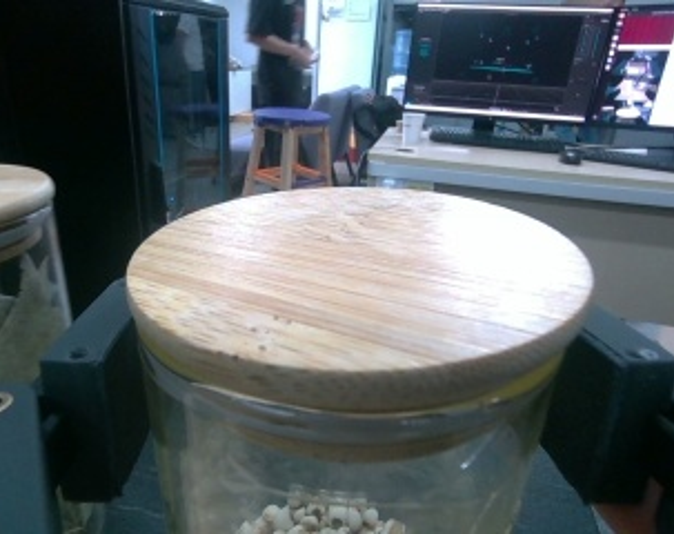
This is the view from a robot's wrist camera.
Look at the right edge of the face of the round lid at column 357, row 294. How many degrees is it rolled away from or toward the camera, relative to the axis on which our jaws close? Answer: Toward by 1 degree.
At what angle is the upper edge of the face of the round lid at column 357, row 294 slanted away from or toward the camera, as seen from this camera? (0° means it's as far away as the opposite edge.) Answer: Away by 59 degrees.
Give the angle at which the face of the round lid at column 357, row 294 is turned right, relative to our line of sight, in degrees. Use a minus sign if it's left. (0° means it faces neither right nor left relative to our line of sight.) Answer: 6
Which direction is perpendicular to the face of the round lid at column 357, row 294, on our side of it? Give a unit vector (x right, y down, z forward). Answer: [0.03, -0.89, -0.46]
